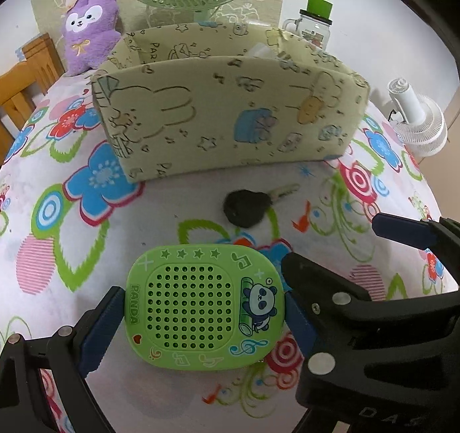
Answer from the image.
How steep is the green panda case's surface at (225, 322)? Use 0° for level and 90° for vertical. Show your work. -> Normal (right, down, forward): [0.10, -0.43, -0.90]
Up: [0.12, -0.44, -0.89]
Result: 1 degree.
